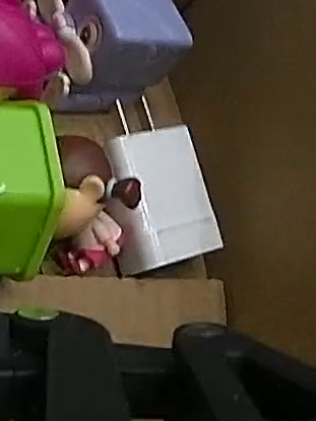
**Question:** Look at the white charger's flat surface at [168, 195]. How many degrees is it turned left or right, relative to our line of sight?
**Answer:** 39 degrees right

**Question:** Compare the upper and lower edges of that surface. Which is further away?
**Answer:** upper

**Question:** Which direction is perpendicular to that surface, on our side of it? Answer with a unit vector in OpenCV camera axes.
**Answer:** (0.59, -0.28, -0.76)

